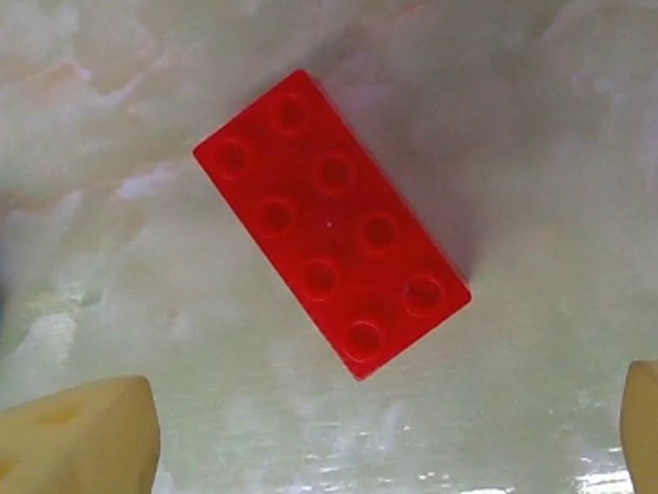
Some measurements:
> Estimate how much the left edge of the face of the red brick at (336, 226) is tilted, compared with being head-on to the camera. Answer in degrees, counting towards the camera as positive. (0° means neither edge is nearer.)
-6
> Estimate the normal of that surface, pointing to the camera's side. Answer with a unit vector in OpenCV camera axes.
(-0.11, 0.10, -0.99)
